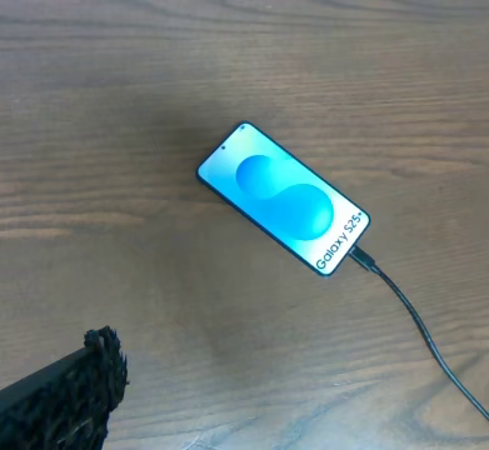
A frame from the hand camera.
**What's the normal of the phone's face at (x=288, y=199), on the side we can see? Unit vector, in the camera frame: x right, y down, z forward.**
x=-0.02, y=-0.27, z=-0.96

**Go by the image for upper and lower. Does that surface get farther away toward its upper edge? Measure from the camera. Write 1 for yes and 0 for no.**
1

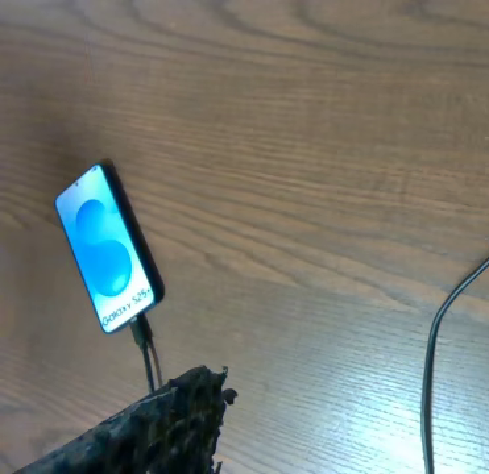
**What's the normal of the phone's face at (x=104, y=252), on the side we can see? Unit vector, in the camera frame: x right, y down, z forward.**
x=-0.63, y=-0.04, z=-0.78

